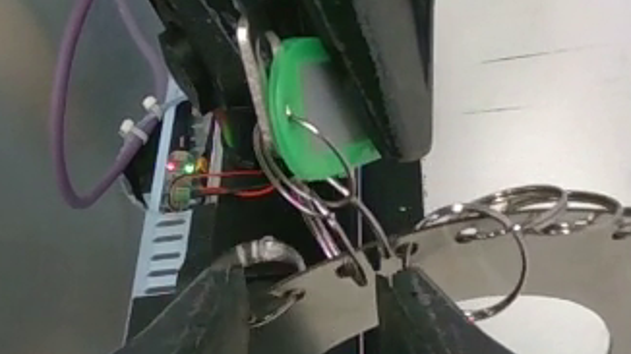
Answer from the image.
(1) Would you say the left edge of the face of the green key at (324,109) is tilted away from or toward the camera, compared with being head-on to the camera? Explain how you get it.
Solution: Normal (right, down, forward): [0.82, 0.03, -0.57]
Result: Toward.
